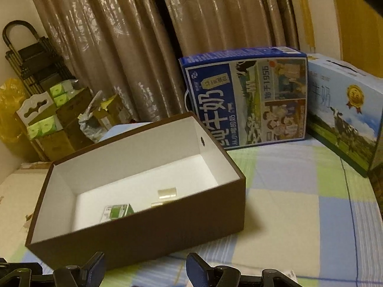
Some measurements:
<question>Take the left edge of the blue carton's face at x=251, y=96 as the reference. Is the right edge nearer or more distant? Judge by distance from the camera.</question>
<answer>more distant</answer>
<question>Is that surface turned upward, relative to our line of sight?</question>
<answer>no</answer>
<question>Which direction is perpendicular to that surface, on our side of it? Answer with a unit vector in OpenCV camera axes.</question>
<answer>(0.07, 0.53, -0.84)</answer>
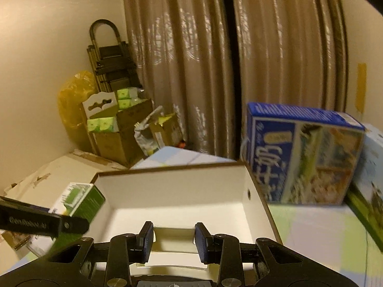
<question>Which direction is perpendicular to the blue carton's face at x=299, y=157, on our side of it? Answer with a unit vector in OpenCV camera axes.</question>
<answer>(-0.20, 0.44, -0.88)</answer>
